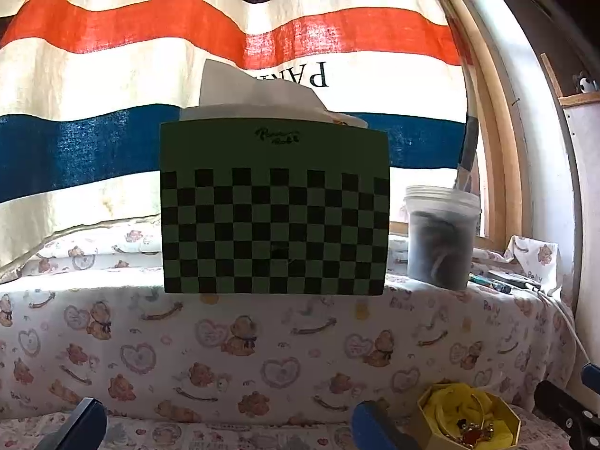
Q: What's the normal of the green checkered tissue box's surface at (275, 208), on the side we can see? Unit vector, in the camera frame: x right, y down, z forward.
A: [0.18, 0.04, -0.98]
